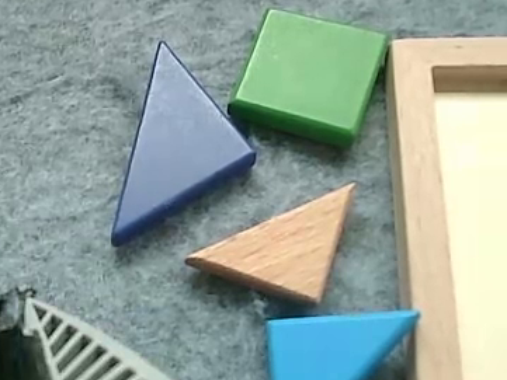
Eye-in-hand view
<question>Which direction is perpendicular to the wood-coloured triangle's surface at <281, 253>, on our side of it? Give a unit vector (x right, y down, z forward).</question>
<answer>x=0.09, y=-0.39, z=-0.92</answer>
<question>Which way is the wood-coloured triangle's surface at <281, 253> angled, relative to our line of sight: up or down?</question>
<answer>Up.</answer>
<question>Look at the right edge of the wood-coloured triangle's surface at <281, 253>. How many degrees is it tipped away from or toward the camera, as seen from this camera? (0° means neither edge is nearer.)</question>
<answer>Away from the camera by 8°.</answer>
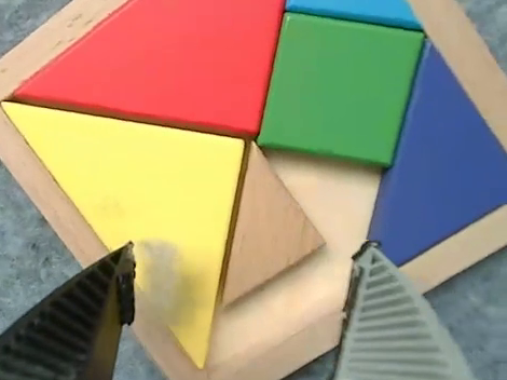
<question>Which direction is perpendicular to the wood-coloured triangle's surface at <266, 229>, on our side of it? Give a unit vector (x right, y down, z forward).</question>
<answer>x=0.07, y=0.16, z=-0.99</answer>
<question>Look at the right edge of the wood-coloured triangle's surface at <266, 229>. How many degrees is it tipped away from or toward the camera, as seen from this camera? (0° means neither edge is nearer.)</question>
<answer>Away from the camera by 5°.</answer>
